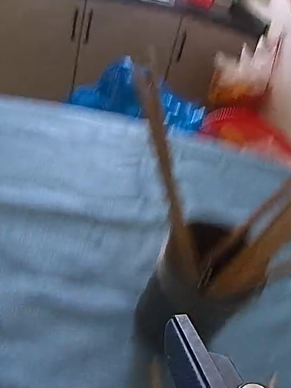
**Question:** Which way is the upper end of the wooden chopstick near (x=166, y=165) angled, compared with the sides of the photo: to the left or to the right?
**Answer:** Left

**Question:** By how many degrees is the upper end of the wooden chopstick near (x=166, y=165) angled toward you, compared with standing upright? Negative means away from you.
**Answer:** -6

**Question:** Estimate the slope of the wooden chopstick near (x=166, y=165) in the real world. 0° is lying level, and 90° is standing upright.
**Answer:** 58°

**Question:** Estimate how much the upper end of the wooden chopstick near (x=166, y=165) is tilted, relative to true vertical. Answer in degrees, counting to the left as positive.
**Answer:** 32

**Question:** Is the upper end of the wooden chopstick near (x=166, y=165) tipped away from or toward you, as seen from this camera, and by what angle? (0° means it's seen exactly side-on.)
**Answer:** 24° toward

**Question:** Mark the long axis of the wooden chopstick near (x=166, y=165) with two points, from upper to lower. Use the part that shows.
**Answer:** (x=136, y=51) and (x=189, y=281)

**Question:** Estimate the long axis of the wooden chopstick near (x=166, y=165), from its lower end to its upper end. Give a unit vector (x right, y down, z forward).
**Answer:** [-0.22, -0.88, -0.42]

